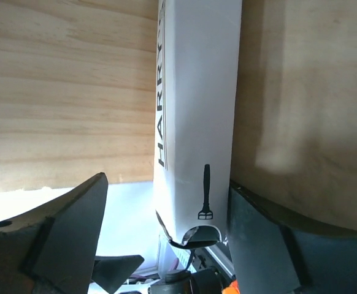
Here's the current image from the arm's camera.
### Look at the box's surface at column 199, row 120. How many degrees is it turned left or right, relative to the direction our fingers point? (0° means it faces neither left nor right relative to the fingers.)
right by 7°

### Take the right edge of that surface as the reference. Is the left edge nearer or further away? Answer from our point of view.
nearer

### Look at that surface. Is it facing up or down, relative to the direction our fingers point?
up

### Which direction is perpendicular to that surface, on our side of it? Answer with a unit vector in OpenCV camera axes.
(0.15, 0.13, -0.98)

